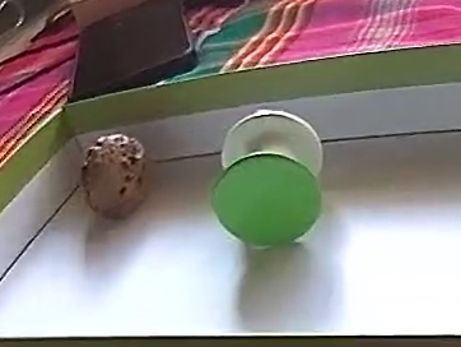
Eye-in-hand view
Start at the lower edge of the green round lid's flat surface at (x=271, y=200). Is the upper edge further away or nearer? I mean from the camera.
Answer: Nearer
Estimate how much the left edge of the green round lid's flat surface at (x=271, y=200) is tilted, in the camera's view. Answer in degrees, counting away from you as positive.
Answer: 6
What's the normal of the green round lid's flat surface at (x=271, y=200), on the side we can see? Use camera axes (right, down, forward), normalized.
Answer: x=-0.14, y=0.46, z=-0.88
